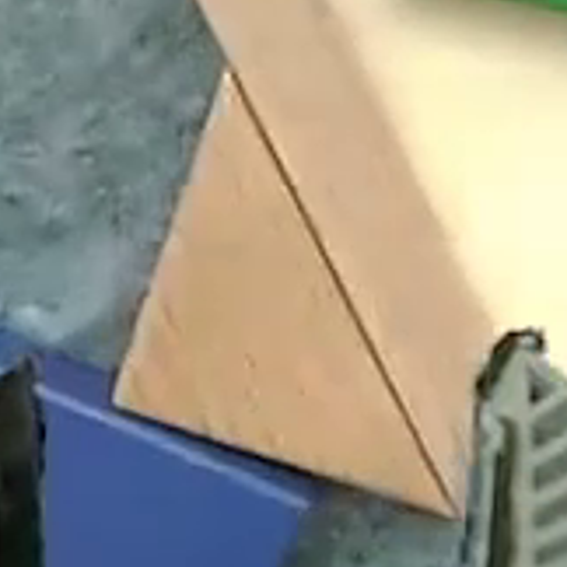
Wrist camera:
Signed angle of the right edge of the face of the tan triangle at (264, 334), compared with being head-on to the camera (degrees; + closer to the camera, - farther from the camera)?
2
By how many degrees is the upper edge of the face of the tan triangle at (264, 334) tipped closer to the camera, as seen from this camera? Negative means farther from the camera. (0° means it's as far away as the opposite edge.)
19
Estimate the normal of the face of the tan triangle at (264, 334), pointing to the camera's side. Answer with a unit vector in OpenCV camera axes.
[-0.02, 0.30, -0.95]
